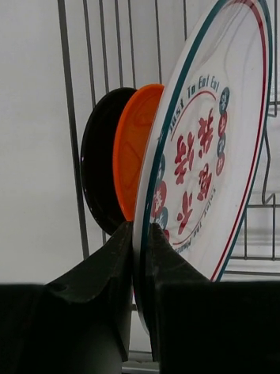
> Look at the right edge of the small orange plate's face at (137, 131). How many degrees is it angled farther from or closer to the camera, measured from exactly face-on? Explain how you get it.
Normal (right, down, forward): x=0.78, y=0.08, z=-0.62
Result: 51 deg farther from the camera.
